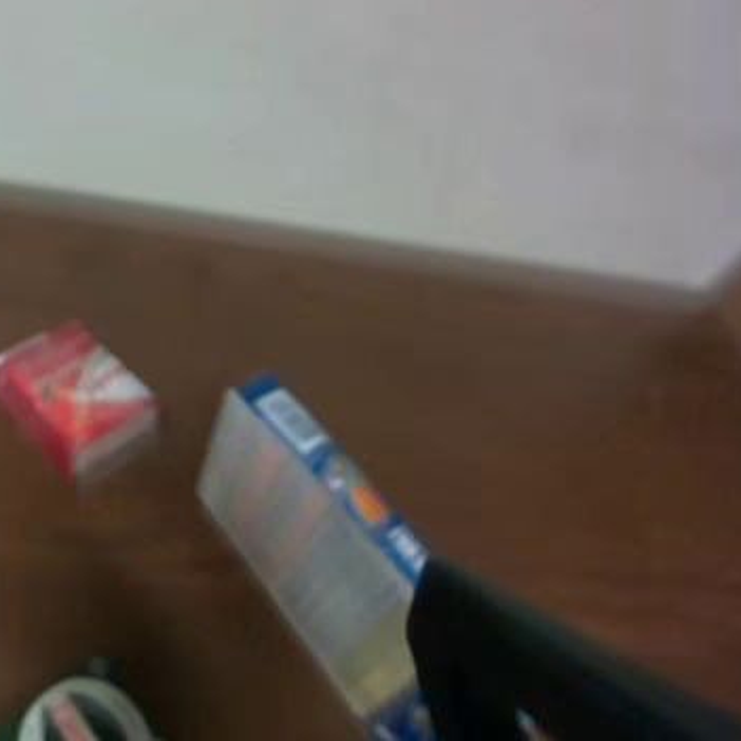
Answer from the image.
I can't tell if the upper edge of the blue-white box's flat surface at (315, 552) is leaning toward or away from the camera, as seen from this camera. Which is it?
toward
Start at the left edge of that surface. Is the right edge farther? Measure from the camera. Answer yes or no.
no
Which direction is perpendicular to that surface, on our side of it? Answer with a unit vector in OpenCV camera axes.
[-0.67, 0.34, -0.66]
